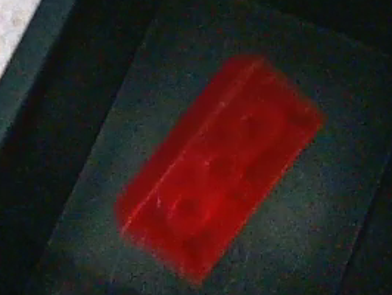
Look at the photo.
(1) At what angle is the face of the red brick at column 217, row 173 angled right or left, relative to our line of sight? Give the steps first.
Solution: Normal (right, down, forward): [0.05, -0.11, -0.99]
Result: 5° right
